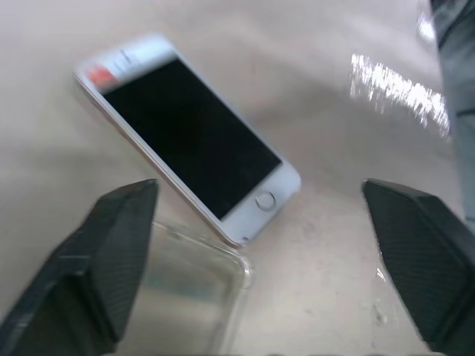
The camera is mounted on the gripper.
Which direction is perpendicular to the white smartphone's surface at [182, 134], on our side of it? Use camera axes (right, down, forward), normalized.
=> [0.28, -0.42, -0.86]
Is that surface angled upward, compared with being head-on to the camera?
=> Yes
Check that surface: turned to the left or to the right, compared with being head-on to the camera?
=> Right
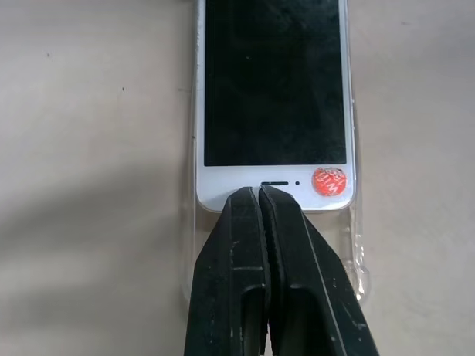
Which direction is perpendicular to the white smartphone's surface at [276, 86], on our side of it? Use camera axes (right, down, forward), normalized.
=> [-0.06, -0.06, -1.00]
